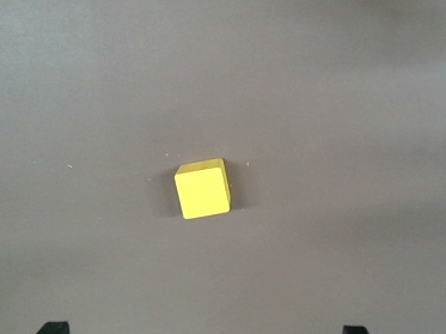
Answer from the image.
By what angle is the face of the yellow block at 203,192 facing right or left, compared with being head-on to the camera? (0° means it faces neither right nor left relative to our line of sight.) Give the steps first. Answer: Normal (right, down, forward): (-0.04, 0.22, -0.97)
Result: 5 deg left
